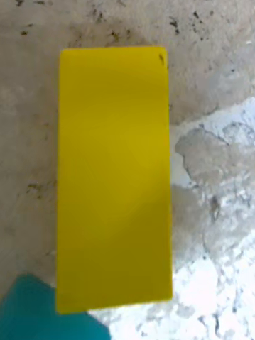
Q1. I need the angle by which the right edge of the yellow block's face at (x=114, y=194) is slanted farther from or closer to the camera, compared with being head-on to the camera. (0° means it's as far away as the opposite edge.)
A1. 3° farther

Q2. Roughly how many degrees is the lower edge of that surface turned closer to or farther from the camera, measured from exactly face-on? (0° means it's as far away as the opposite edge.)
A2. 13° farther

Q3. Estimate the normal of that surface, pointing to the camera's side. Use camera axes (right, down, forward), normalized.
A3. [0.08, 0.19, -0.98]

